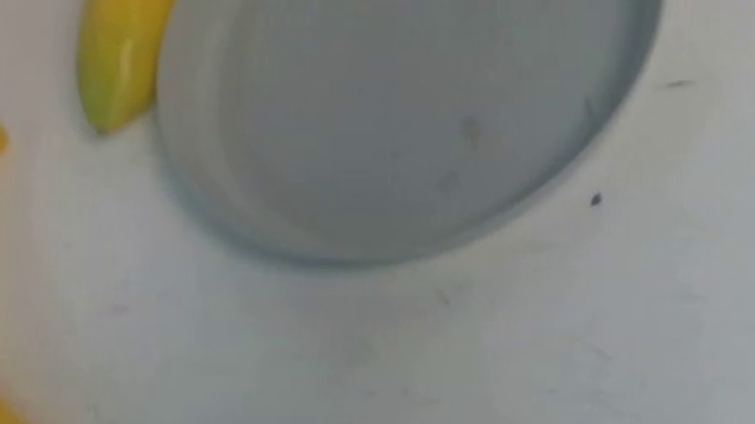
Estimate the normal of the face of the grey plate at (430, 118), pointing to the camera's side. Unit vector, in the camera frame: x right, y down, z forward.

(-0.31, -0.48, -0.82)

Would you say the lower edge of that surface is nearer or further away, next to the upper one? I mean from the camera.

Nearer

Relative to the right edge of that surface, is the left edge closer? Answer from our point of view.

No

